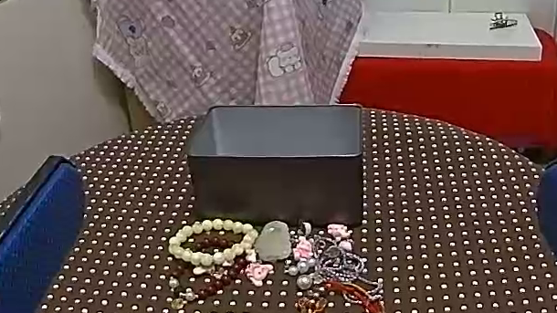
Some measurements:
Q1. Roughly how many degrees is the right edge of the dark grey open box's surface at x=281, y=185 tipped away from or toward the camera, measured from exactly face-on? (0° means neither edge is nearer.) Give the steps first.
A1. Normal (right, down, forward): [-0.13, 0.52, -0.84]
Result: 9° toward

